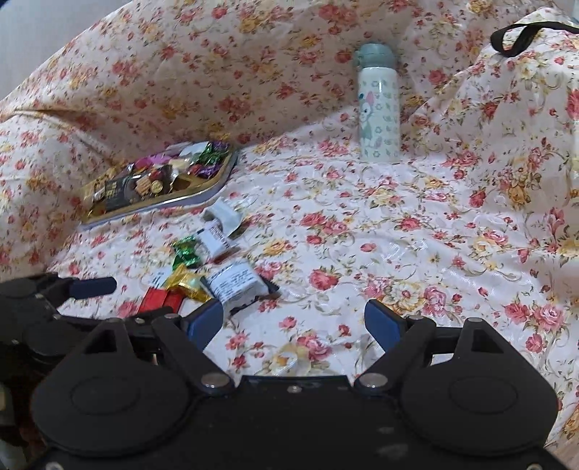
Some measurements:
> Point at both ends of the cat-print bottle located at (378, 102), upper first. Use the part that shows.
(374, 43) and (380, 162)
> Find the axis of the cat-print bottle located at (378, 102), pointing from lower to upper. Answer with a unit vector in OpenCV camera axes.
[-0.06, -0.94, -0.34]
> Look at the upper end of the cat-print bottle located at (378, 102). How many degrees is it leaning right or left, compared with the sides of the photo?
left by 3°
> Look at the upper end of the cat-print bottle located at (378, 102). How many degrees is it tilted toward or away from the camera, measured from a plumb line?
away by 22°
